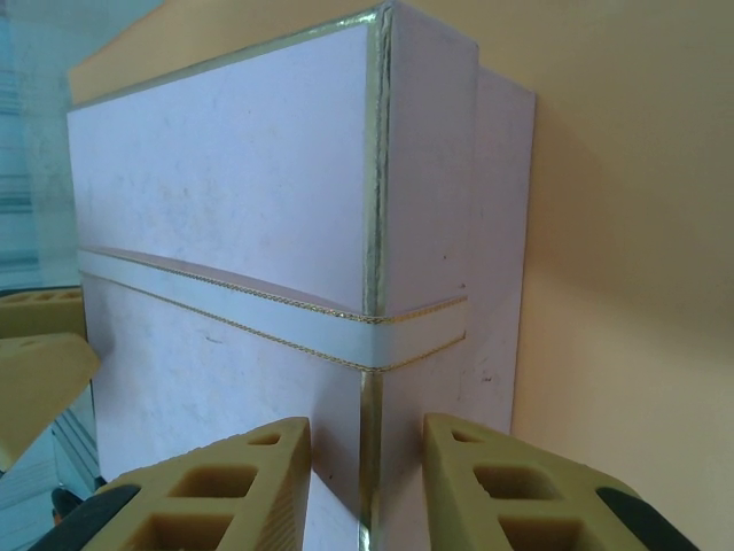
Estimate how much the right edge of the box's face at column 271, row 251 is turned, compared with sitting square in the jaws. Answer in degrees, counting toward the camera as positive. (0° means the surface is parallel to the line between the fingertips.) 40
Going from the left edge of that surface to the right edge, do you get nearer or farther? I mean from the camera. Nearer
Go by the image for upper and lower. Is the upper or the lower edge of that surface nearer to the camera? Upper
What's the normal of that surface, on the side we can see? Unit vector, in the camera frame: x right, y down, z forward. (-0.65, 0.13, -0.75)
